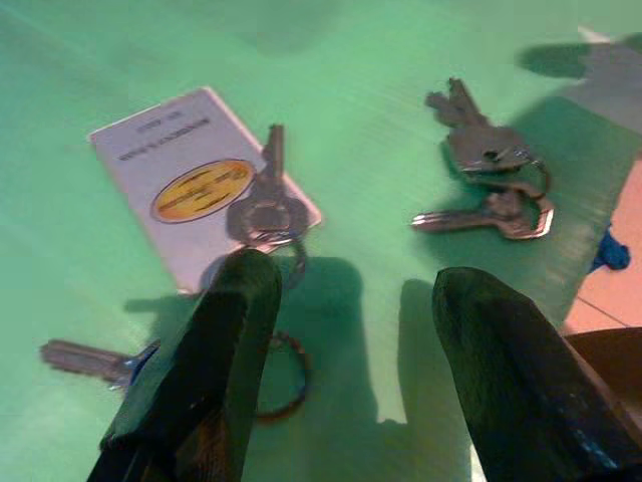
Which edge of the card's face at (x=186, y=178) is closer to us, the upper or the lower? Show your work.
Normal (right, down, forward): (-0.02, -0.51, -0.86)
Result: The lower edge
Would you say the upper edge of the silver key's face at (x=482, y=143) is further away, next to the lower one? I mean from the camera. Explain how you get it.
Normal (right, down, forward): (-0.04, -0.57, -0.82)
Result: Yes
